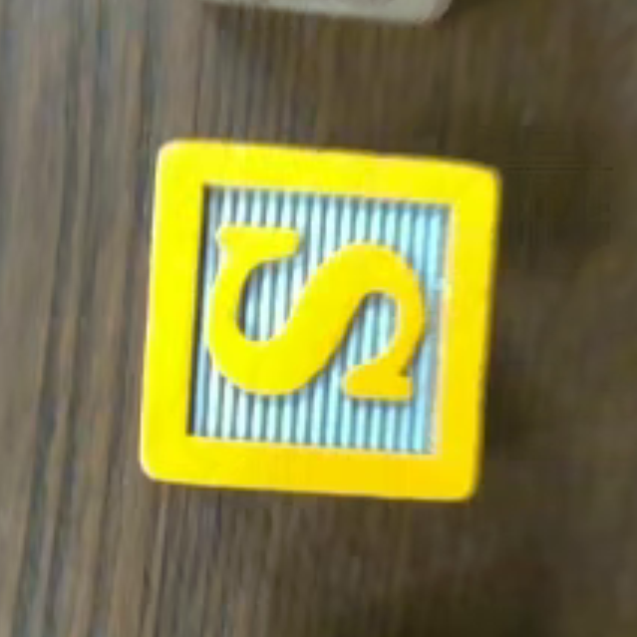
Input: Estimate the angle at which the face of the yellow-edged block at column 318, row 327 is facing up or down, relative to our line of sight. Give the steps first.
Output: Normal (right, down, forward): (0.06, -0.10, -0.99)
Result: Up by 5 degrees
